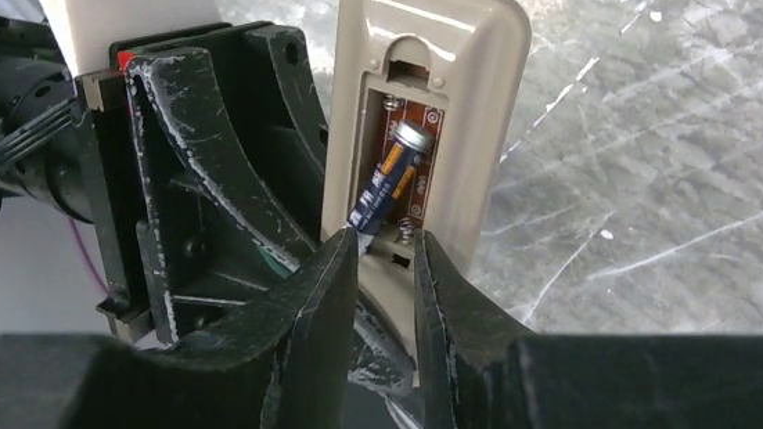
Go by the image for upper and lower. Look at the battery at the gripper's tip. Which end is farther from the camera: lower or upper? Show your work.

Ends: upper (422, 129); lower (349, 248)
Axis, lower to upper (right, down, forward): x=0.47, y=-0.76, z=-0.45
Result: The lower end.

